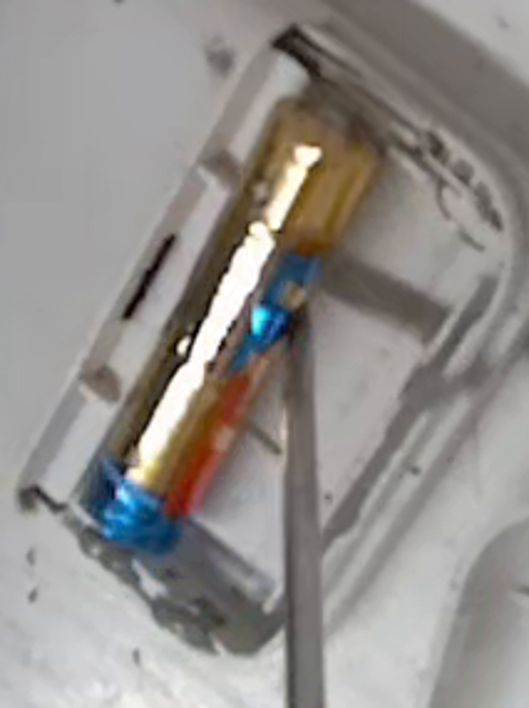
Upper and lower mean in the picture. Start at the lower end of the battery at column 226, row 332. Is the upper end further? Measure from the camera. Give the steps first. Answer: Ends: upper column 338, row 116; lower column 114, row 549
Axis, lower to upper (right, down, forward): [0.47, -0.85, -0.24]
Result: No
